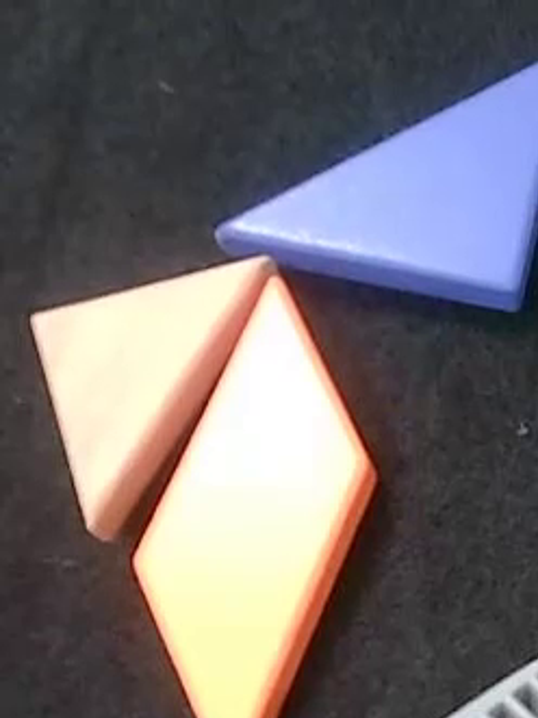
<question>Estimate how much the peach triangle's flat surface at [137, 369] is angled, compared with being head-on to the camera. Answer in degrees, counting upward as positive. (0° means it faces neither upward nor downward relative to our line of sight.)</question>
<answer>25</answer>
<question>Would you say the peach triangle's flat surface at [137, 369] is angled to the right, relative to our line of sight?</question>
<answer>no</answer>
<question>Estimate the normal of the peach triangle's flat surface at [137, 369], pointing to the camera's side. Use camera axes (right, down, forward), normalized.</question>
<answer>[-0.23, -0.42, -0.88]</answer>
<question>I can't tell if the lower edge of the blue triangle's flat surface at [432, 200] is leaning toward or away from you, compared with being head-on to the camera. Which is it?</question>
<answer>toward me</answer>
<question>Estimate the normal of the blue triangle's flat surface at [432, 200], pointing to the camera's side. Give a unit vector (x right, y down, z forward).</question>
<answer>[-0.25, -0.45, -0.85]</answer>
